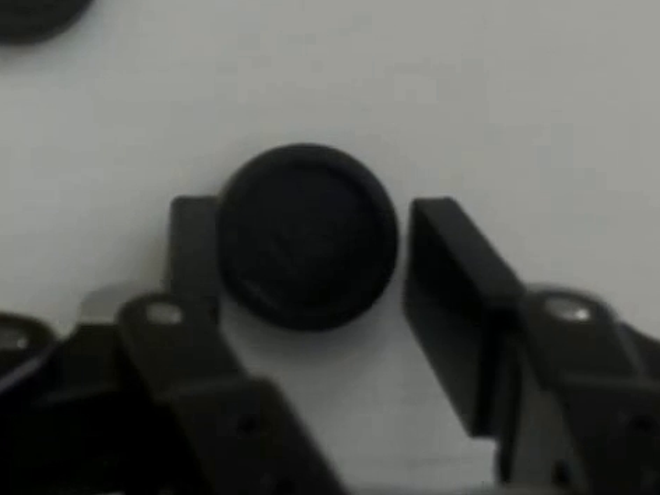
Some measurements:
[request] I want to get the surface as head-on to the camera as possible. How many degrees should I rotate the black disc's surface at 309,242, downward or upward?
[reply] Turn it down by 5°.
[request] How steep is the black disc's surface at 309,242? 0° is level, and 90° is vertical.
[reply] 2°.
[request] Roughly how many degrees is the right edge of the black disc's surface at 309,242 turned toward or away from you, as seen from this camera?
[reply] Away by 15°.
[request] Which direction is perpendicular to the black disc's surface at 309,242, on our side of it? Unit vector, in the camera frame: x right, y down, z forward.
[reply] [0.28, -0.08, -0.96]
